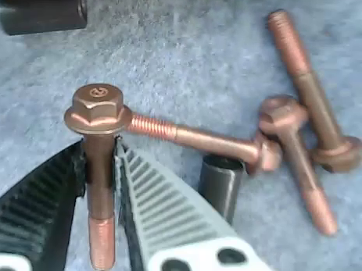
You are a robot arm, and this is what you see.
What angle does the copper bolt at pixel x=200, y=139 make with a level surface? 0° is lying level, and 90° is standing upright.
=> 5°
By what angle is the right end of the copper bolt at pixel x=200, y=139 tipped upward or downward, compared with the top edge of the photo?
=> downward by 15°
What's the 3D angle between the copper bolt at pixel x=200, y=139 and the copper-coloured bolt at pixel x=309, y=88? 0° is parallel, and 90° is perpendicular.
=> 49°
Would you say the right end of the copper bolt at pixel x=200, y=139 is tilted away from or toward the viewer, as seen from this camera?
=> away from the viewer
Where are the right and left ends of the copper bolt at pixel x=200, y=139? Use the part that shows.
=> x=280, y=160 and x=129, y=120
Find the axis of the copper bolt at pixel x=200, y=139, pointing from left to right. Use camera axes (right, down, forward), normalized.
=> (0.96, 0.25, 0.10)
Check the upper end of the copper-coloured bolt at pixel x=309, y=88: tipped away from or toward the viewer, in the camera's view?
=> toward the viewer
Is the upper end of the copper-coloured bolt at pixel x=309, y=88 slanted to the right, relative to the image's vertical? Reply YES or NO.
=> NO
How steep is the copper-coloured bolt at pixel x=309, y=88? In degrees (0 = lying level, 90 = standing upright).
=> 6°
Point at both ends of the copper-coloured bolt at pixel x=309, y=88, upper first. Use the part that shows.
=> x=273, y=12 and x=347, y=171
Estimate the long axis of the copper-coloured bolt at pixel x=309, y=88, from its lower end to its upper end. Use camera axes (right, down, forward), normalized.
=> (-0.43, -0.86, -0.28)
